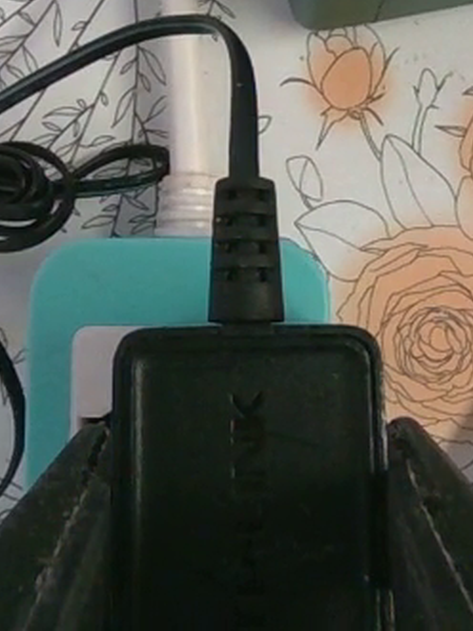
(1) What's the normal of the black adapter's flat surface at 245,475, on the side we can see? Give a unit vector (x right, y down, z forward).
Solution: x=0.01, y=-0.08, z=-1.00
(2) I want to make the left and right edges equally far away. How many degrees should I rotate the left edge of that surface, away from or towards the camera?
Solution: turn it away from the camera by 1 degree
